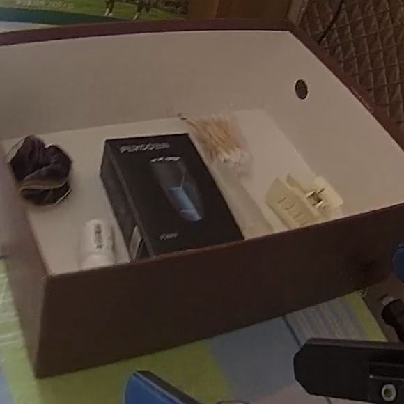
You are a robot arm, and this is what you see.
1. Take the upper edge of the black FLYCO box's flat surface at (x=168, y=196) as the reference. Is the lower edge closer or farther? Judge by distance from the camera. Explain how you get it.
Normal (right, down, forward): [0.27, -0.69, -0.68]
Result: closer
